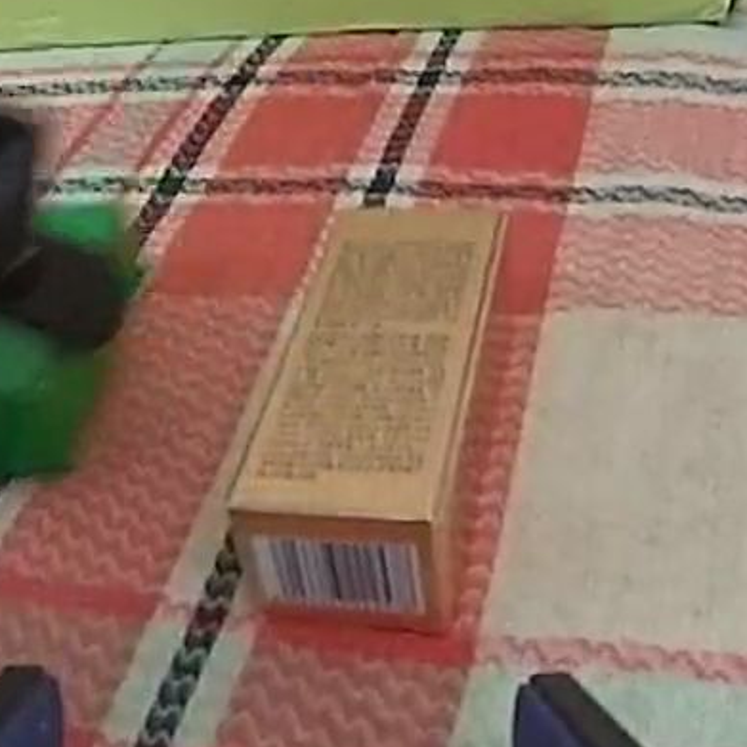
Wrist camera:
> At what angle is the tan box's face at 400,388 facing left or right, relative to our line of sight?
left by 8 degrees
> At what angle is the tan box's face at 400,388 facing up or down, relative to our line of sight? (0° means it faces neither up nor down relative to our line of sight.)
up by 53 degrees
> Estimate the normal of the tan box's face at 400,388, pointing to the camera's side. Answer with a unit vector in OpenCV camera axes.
x=-0.09, y=-0.80, z=-0.59
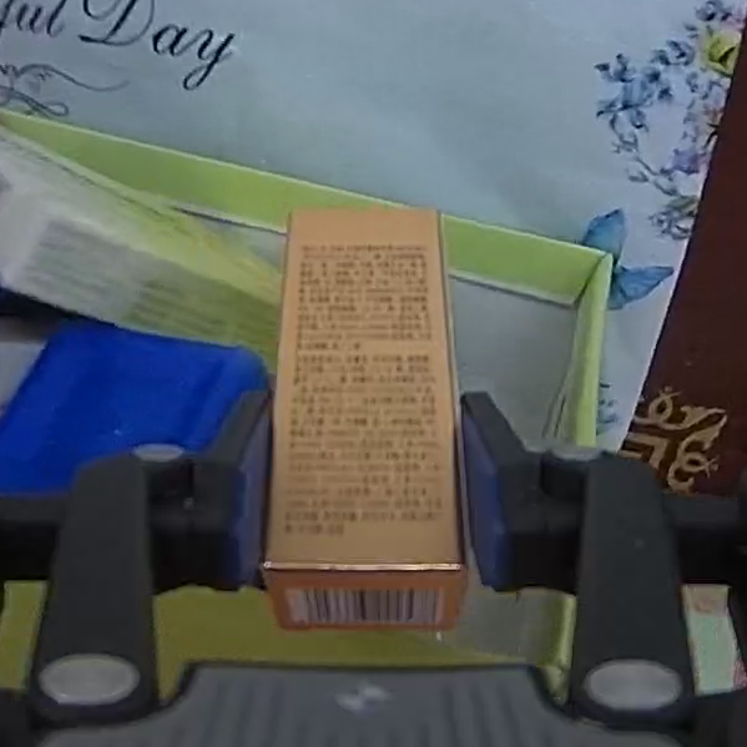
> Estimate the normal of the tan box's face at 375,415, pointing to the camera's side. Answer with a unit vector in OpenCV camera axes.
x=-0.03, y=-0.60, z=-0.80
